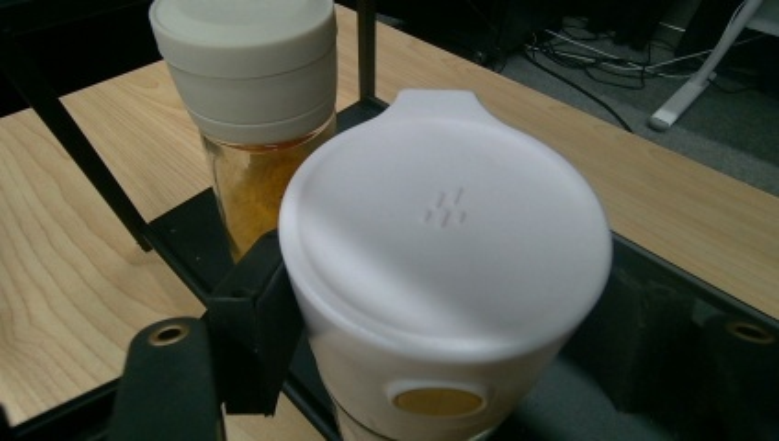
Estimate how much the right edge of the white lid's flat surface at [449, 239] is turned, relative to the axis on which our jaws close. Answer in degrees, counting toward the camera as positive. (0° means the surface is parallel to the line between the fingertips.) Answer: 2
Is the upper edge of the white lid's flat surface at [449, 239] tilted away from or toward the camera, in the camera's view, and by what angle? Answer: 34° away.
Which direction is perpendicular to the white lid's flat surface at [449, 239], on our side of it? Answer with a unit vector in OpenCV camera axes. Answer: x=-0.02, y=-0.60, z=-0.80
